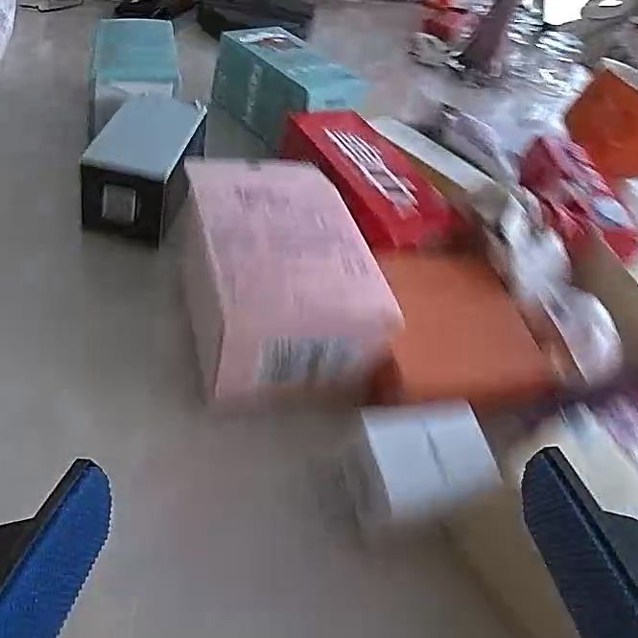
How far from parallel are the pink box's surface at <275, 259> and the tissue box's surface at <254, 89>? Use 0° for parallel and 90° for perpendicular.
89°

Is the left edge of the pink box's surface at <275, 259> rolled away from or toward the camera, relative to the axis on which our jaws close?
toward the camera

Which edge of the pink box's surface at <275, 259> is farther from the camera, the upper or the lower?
the upper edge

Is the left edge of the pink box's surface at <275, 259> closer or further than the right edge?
closer

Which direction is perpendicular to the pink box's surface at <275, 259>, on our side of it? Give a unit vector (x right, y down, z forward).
(0.24, -0.67, -0.70)

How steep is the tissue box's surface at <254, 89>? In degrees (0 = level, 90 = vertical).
88°

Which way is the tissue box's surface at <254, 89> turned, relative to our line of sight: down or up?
down

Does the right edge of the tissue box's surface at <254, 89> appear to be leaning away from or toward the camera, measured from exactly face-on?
toward the camera

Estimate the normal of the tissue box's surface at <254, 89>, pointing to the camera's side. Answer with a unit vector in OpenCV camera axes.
(-0.72, 0.34, -0.61)

